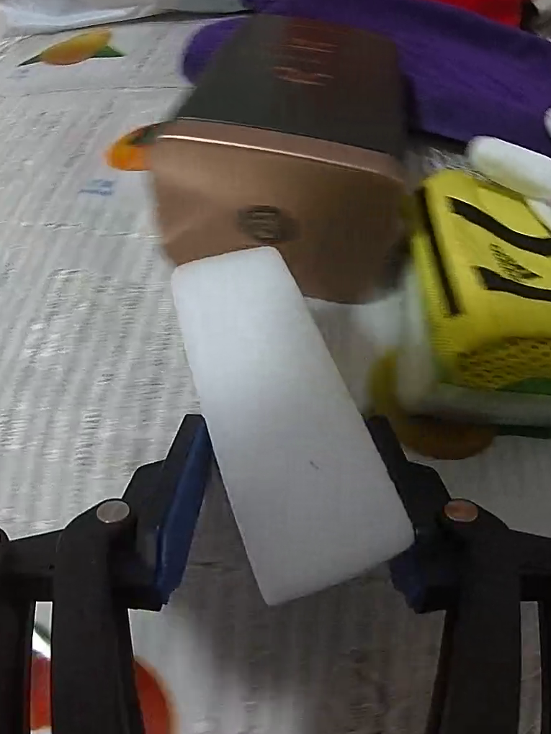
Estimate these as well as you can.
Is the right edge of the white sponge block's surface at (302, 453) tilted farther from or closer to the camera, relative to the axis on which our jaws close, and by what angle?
closer to the camera by 11°
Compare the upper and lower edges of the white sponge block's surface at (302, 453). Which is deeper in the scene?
the upper edge
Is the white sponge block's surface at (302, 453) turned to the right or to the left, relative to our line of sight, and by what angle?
to the left by 8°
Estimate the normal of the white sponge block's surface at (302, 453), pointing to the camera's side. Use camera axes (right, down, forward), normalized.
x=-0.19, y=-0.44, z=-0.88
